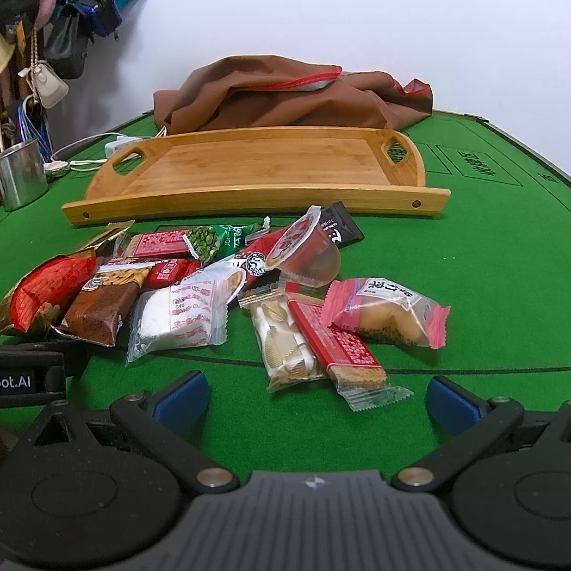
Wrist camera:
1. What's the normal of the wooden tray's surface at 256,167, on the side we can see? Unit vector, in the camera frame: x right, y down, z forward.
(-0.04, -0.79, -0.61)
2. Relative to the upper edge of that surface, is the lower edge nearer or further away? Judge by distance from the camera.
Nearer
